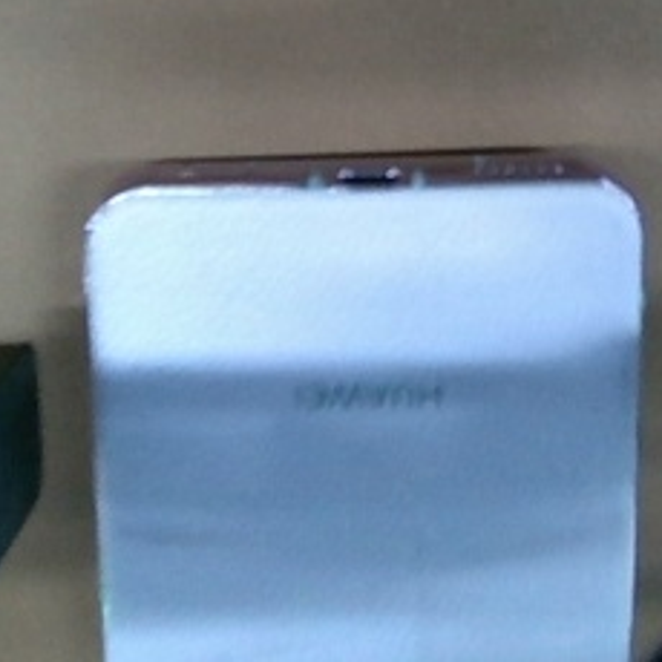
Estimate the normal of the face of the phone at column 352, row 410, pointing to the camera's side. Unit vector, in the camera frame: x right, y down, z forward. (0.01, 0.39, -0.92)
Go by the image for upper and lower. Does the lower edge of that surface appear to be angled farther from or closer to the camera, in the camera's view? Farther from the camera.
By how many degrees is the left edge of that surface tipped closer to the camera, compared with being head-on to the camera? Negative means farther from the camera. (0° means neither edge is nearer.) 2
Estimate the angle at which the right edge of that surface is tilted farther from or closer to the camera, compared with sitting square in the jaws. 5° farther from the camera.
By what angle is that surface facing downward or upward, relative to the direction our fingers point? 1° upward.
